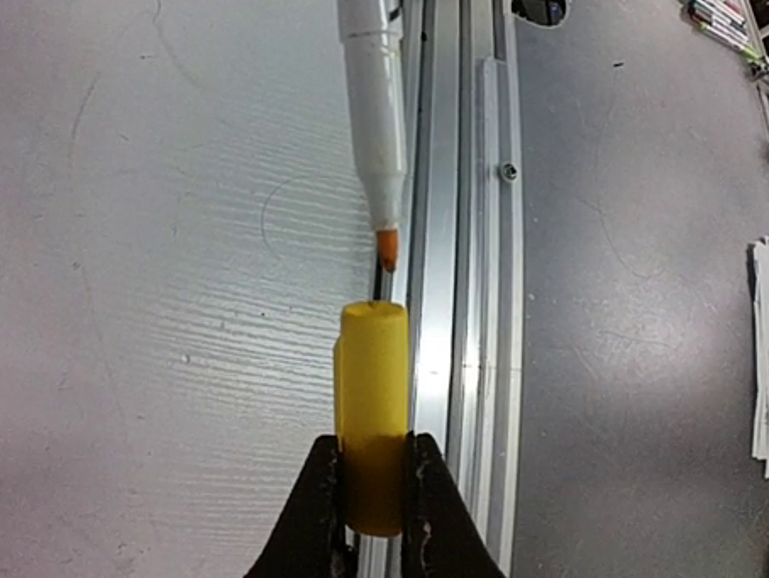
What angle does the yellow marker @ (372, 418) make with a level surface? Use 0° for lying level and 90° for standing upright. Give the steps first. Ends: upper (371, 302); lower (373, 535)
Axis, lower to upper (right, down, forward): x=0.00, y=-0.99, z=-0.14
Up: x=0.45, y=-0.16, z=-0.88
Result: 16°
